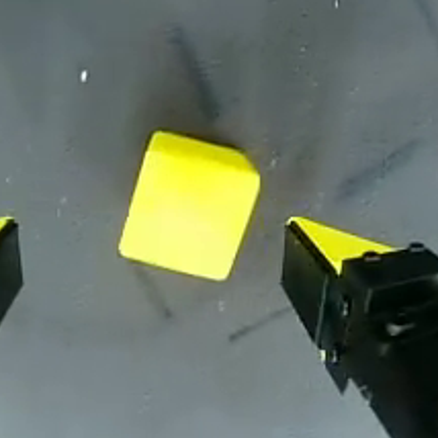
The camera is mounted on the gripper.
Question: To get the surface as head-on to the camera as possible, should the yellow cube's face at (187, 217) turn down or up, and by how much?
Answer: Turn it 21° up

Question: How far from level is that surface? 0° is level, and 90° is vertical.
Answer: 2°

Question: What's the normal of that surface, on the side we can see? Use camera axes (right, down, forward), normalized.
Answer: x=0.08, y=0.36, z=-0.93

